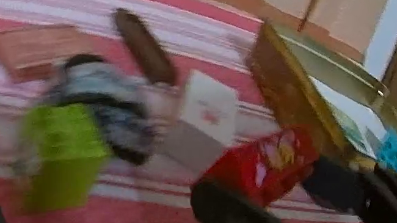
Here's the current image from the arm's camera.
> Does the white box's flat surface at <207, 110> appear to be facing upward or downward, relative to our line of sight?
Upward
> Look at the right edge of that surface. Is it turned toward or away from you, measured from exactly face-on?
Away from me
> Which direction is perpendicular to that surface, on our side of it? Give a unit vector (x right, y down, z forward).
x=0.46, y=-0.75, z=-0.48
